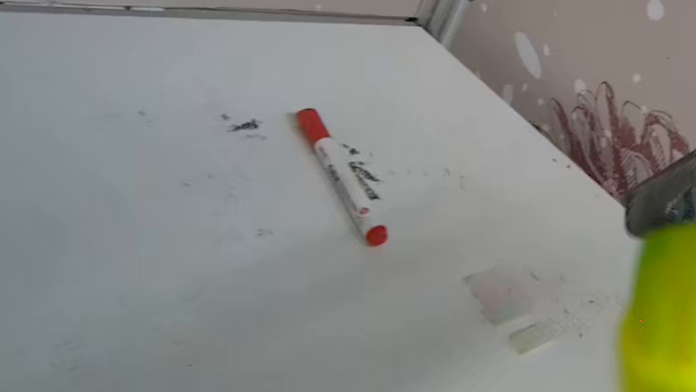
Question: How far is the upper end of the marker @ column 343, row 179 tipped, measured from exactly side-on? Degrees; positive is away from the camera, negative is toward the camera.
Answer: 41

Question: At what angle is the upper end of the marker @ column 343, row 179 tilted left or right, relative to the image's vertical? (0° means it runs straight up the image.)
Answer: Left by 29 degrees

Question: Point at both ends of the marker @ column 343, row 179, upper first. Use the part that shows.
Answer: column 304, row 109 and column 380, row 246

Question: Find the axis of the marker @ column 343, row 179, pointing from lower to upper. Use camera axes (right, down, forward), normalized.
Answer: [-0.36, -0.68, 0.64]

